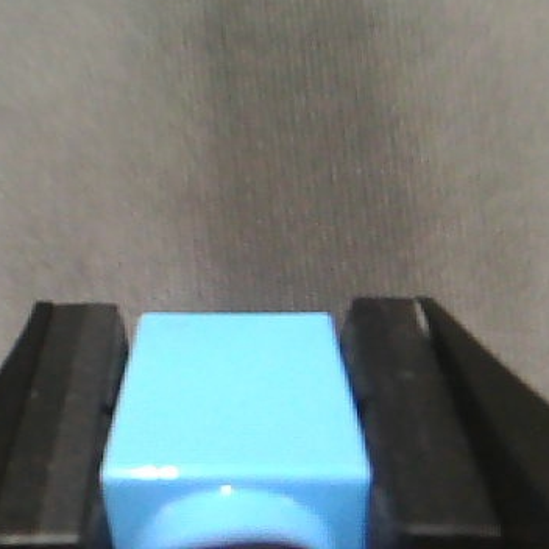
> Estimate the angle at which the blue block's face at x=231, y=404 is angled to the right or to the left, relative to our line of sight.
to the right by 3°
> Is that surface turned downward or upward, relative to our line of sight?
upward
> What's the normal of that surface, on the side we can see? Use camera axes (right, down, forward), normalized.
x=0.05, y=-0.86, z=-0.51
